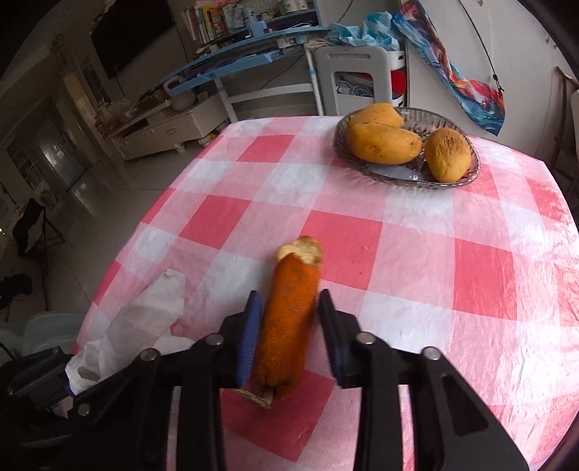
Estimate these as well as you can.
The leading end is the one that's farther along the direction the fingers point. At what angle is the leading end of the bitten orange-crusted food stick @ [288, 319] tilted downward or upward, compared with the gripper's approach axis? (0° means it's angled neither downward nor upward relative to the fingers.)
40 degrees up
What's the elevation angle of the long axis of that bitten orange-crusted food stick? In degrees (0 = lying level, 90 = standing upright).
2 degrees
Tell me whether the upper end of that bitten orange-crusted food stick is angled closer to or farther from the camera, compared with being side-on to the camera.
farther
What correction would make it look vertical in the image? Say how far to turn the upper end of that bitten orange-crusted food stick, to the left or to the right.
turn it 10 degrees left
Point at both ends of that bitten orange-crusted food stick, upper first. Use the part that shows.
[302, 235] and [273, 402]
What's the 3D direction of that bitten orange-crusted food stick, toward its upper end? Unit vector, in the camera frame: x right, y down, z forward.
x=0.16, y=-0.79, z=0.60
